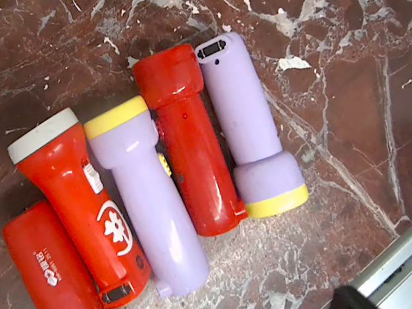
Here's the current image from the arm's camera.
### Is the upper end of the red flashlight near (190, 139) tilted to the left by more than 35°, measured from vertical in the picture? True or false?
false

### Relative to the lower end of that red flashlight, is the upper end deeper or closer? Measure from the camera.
closer

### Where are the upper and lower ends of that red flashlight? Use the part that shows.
(159, 52) and (222, 233)

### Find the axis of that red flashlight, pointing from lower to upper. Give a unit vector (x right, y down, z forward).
x=-0.33, y=-0.93, z=-0.18

